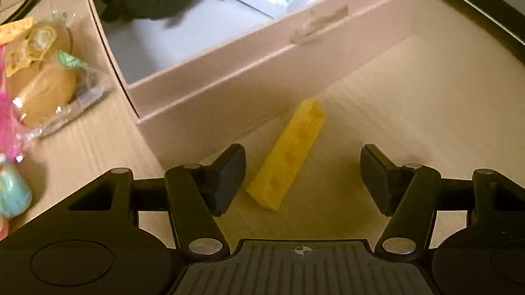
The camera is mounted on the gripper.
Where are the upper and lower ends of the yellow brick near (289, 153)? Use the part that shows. (318, 101) and (260, 205)
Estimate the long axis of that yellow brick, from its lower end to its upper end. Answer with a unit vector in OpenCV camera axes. (0.49, -0.79, 0.38)
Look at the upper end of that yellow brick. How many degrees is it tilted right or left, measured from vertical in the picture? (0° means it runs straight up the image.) 29° right
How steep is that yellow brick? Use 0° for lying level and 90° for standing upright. 3°
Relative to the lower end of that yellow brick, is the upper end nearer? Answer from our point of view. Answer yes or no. no
